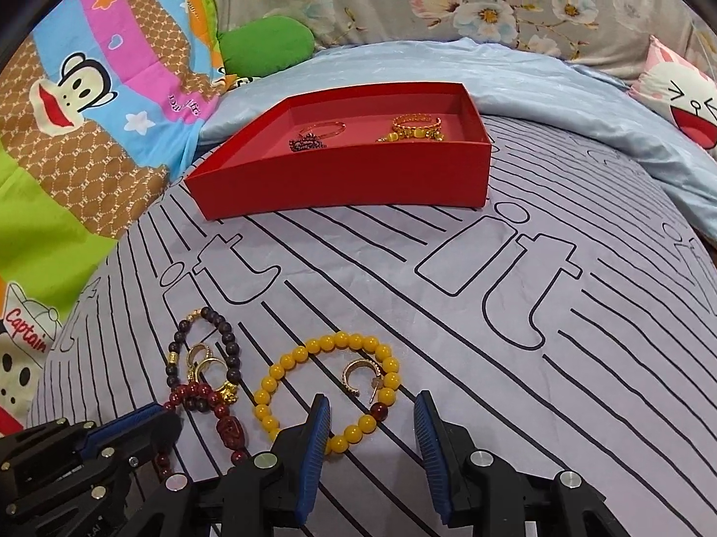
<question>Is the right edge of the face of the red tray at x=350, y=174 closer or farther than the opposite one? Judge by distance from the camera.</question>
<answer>closer</answer>
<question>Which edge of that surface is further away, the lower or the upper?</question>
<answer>the lower edge</answer>
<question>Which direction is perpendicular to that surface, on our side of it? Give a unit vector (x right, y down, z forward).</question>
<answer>(-0.18, 0.74, -0.64)</answer>
